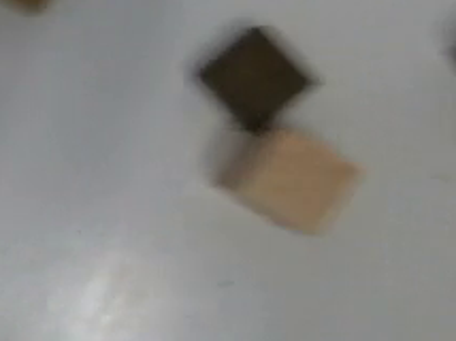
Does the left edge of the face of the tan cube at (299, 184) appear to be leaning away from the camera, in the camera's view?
nope
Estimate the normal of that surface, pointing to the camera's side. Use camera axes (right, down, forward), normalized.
x=0.29, y=0.07, z=-0.96
